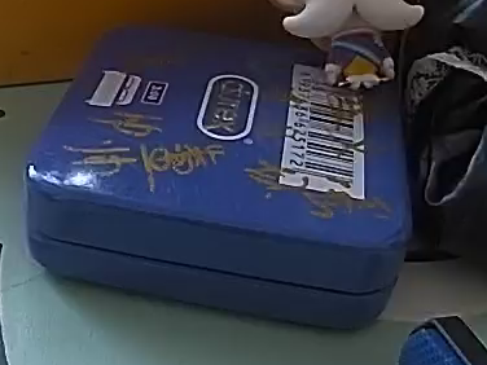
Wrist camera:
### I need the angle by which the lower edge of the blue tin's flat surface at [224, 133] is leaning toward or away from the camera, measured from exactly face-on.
toward the camera by 55 degrees

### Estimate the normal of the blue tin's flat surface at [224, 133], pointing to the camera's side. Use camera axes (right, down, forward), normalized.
x=0.13, y=-0.77, z=-0.62

